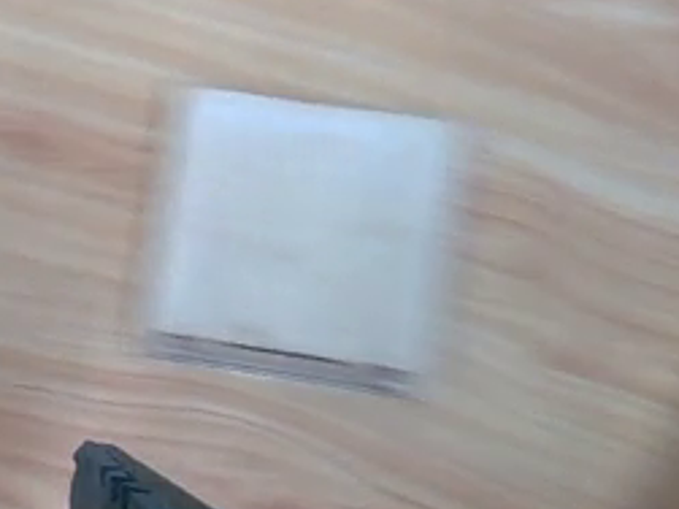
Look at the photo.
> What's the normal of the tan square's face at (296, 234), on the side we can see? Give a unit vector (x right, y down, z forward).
(0.30, -0.12, -0.95)
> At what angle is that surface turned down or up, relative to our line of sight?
8 degrees up
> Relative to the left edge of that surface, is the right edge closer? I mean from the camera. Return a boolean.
false
